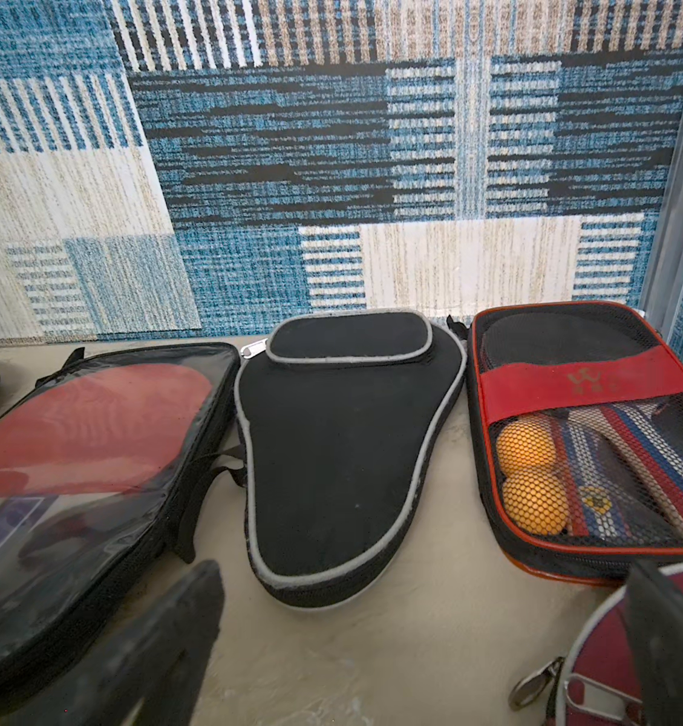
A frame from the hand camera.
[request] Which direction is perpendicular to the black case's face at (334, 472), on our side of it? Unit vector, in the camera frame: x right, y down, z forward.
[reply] x=-0.19, y=-0.85, z=-0.49
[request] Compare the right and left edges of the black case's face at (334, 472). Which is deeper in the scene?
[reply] left
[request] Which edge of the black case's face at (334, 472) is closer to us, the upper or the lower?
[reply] lower
